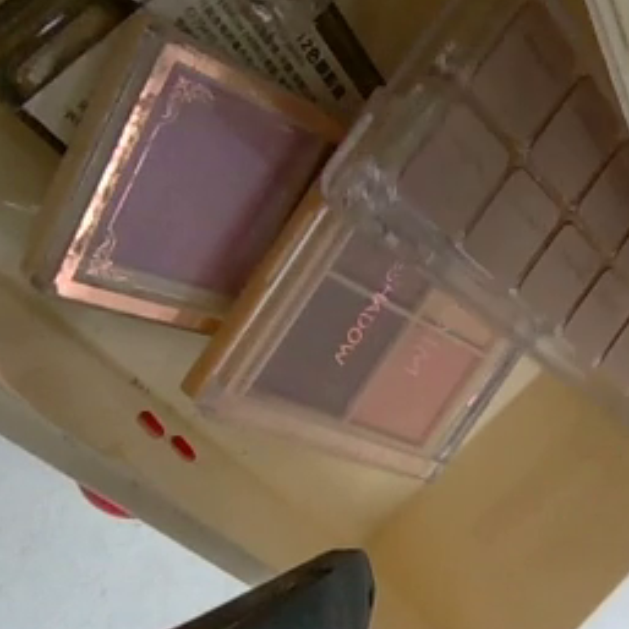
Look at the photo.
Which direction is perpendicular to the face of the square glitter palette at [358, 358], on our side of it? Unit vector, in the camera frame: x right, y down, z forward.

[0.50, 0.46, -0.74]

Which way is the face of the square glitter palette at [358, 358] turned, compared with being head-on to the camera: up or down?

down

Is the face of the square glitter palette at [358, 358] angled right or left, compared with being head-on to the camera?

right

